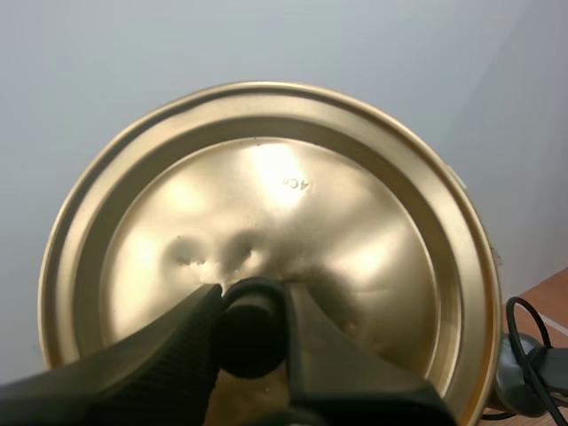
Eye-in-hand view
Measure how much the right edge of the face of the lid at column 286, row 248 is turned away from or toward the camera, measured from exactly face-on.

Toward the camera by 5 deg

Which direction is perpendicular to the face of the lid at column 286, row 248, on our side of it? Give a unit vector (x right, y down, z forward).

[-0.09, -0.04, -0.99]

